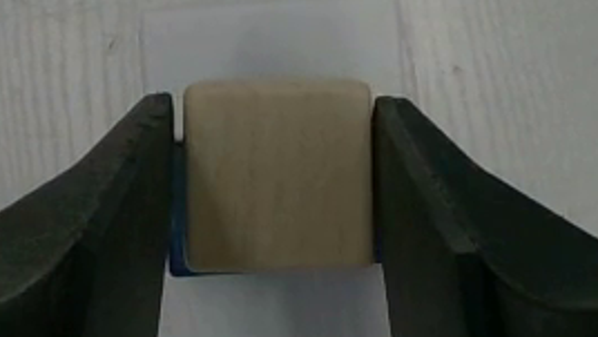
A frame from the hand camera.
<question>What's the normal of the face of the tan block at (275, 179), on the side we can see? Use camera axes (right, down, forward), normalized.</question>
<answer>[0.03, 0.11, -0.99]</answer>
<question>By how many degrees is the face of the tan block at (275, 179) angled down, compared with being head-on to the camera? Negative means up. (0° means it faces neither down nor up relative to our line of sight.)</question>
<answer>7</answer>
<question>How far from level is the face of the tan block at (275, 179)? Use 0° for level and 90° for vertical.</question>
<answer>2°</answer>
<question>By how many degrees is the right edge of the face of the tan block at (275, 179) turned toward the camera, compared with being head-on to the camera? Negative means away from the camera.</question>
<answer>0</answer>
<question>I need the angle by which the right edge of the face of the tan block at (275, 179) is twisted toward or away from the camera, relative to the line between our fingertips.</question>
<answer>Away from the camera by 1°</answer>
